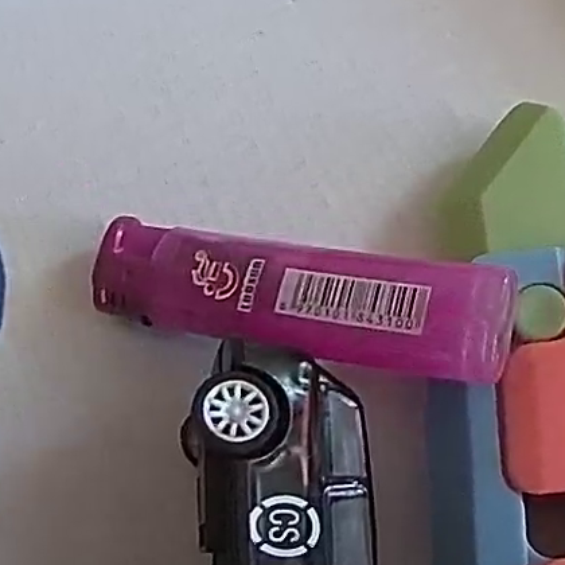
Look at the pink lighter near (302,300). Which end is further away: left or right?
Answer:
Left.
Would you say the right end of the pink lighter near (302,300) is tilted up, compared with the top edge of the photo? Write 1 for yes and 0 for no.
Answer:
0
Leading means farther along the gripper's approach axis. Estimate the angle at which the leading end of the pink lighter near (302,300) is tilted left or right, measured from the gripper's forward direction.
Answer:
Left by 63 degrees.
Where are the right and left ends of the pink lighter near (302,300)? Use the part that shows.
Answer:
(511,330) and (95,258)
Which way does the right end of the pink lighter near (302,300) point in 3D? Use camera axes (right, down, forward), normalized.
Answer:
x=0.87, y=0.15, z=-0.47
